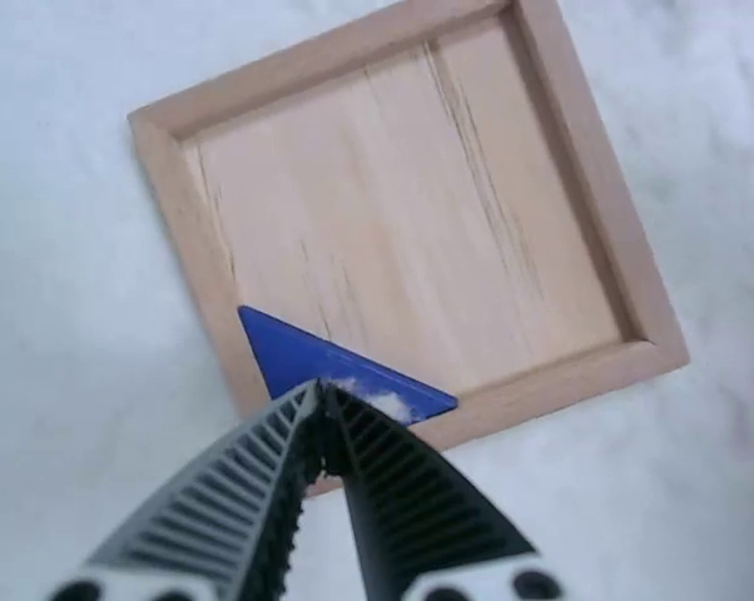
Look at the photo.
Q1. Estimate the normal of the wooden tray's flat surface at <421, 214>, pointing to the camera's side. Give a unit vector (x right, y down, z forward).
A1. x=-0.01, y=0.08, z=-1.00

